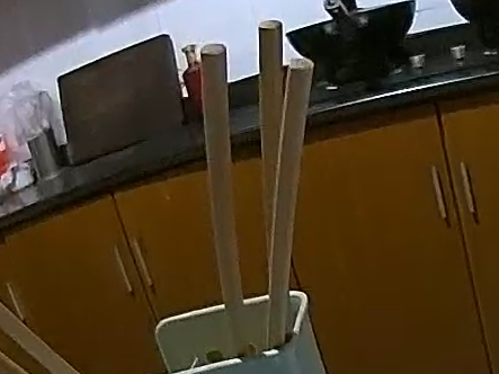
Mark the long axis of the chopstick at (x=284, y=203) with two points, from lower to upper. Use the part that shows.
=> (x=276, y=348) and (x=300, y=59)
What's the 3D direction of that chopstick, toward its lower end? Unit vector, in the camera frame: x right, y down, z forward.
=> x=-0.02, y=0.83, z=0.56
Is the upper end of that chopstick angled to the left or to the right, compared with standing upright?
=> Right.
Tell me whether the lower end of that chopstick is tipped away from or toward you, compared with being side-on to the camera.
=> Away.
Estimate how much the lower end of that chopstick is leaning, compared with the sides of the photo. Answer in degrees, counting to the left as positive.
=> 5
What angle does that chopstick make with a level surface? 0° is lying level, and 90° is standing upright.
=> 59 degrees.
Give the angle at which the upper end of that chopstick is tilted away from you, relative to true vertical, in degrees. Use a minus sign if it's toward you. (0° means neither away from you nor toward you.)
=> -26
